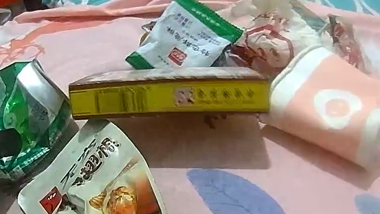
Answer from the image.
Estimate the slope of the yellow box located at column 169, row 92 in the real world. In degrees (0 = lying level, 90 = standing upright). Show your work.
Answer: Ends: left column 69, row 97; right column 269, row 92
Axis, right to left (right, down, forward): (-1.00, 0.02, 0.03)
Up: (-0.02, -0.79, -0.61)
Result: 1°
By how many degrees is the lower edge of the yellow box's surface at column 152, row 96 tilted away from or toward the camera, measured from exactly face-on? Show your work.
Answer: Normal (right, down, forward): (-0.01, 0.06, -1.00)
Result: 2° away
